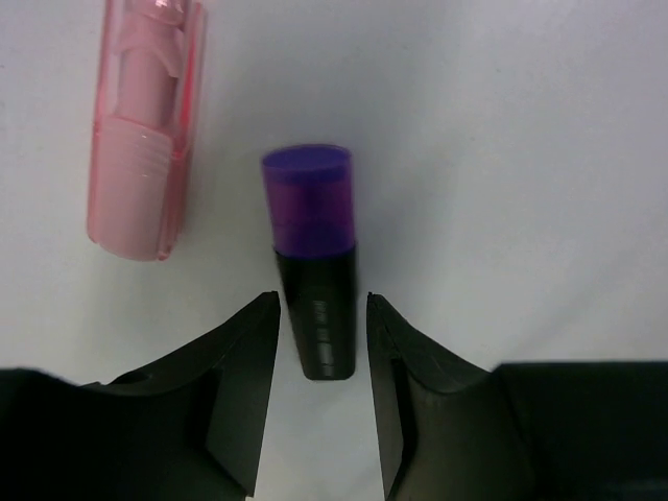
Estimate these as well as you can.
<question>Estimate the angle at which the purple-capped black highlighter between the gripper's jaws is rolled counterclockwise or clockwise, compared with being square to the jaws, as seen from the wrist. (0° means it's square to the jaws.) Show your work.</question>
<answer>Ends: upper (307, 144); lower (329, 380)
Axis, lower to upper (right, down, forward): x=-0.05, y=-0.80, z=-0.60
Fingers: x=0.00, y=-0.76, z=0.65
Result: counterclockwise by 2 degrees</answer>
